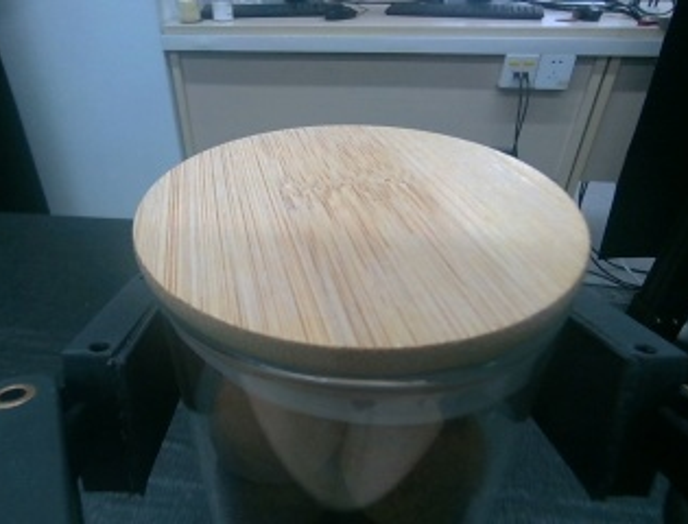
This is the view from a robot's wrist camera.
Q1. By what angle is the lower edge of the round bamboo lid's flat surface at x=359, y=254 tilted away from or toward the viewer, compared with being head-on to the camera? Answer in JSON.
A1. {"direction": "toward", "degrees": 53}

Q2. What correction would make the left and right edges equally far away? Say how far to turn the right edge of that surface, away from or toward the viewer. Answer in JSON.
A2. {"turn": "toward", "degrees": 6}

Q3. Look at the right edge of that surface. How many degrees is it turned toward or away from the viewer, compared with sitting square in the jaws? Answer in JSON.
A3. {"direction": "toward", "degrees": 1}

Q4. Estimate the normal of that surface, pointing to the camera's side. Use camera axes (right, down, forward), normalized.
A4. (0.04, -0.79, -0.61)

